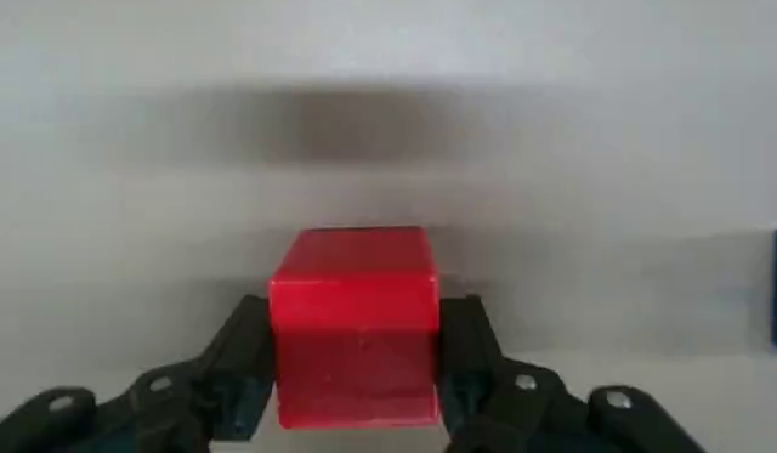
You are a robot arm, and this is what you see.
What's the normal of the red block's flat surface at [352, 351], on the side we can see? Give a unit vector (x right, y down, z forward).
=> (-0.02, 0.22, -0.98)
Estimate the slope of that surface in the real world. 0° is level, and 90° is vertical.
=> 3°.
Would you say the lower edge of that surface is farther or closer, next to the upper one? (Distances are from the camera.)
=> Farther.
